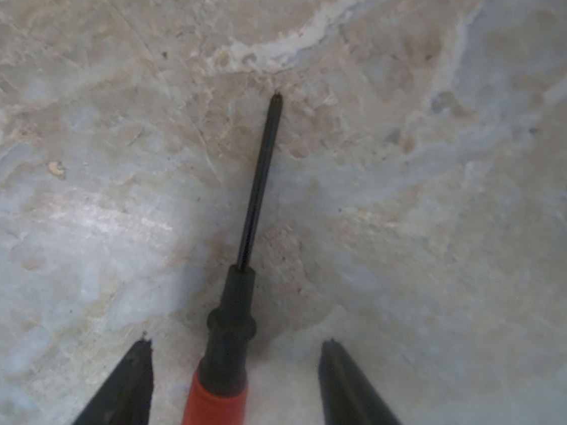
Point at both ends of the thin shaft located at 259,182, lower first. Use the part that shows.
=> 240,272 and 278,93
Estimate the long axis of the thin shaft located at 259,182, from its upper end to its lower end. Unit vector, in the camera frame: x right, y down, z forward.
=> x=-0.23, y=0.93, z=0.28
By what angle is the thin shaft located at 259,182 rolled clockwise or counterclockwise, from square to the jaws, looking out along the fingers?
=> 12° clockwise
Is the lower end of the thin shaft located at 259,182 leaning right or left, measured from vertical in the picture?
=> left
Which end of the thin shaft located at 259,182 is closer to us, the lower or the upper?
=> upper
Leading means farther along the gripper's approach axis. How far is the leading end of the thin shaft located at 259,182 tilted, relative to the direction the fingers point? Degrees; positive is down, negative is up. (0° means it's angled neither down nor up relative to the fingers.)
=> -74
